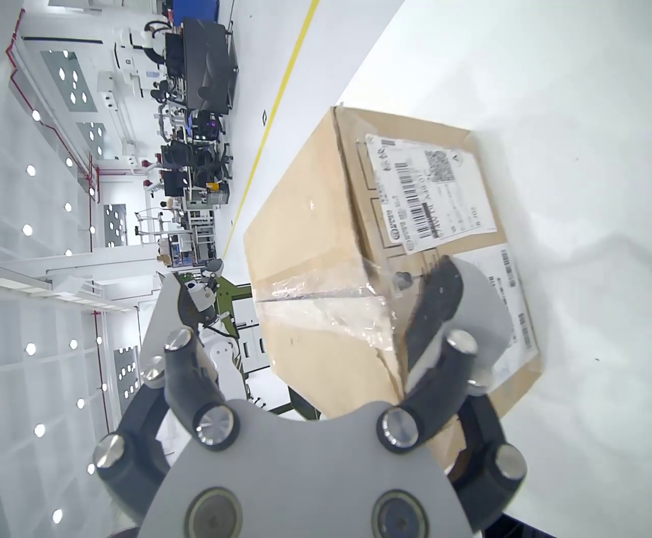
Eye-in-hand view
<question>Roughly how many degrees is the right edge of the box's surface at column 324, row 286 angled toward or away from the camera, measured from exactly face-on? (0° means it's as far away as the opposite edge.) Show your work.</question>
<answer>Normal (right, down, forward): x=-0.84, y=0.20, z=-0.51
Result: 60° toward.</answer>
